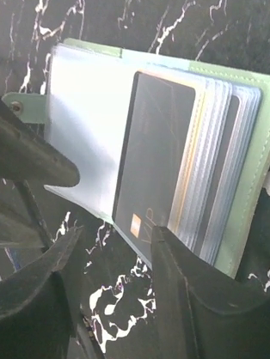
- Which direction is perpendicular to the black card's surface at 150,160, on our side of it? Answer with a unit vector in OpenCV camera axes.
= x=-0.88, y=0.02, z=-0.48
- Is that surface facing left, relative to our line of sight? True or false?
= true
